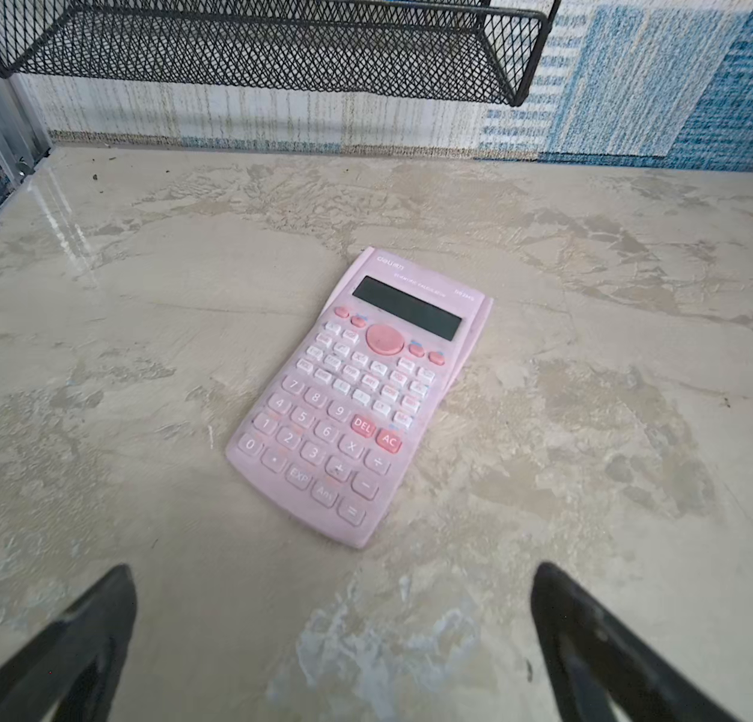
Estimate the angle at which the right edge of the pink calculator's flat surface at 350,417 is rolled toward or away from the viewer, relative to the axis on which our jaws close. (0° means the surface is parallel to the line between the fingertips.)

toward by 1 degree

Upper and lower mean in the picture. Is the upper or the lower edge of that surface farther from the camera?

upper

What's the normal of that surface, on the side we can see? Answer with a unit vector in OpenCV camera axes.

x=0.06, y=-0.59, z=-0.81

